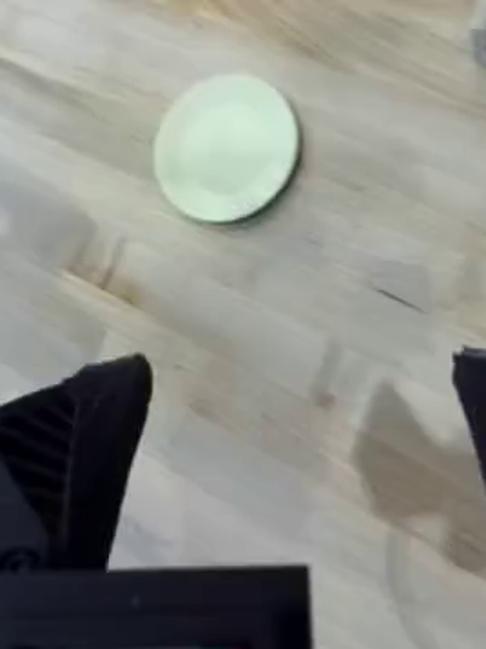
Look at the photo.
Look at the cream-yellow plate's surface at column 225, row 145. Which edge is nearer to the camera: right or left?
the right edge
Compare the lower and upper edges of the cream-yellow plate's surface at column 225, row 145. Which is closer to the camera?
the lower edge
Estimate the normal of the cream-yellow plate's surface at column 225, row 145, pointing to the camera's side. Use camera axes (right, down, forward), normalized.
x=-0.40, y=-0.12, z=-0.91
